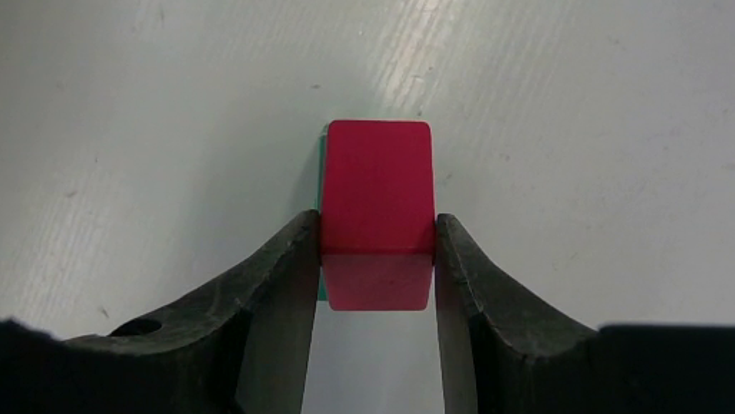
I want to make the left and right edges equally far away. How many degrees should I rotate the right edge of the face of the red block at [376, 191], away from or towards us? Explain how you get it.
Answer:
Normal (right, down, forward): [0.00, -0.47, -0.88]
Result: Turn it 1° towards us.
